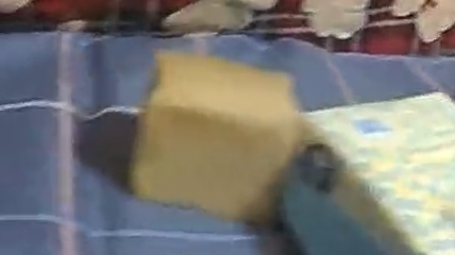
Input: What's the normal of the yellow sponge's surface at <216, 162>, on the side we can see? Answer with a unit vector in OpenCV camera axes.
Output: x=0.03, y=0.58, z=-0.82
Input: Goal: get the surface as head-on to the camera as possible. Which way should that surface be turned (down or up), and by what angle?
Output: Turn it 38° up
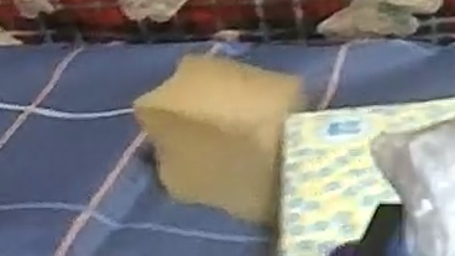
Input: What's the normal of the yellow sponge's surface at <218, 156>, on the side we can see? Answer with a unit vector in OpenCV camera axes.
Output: x=-0.47, y=0.53, z=-0.70
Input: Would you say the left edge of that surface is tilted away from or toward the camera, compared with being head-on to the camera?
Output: Away
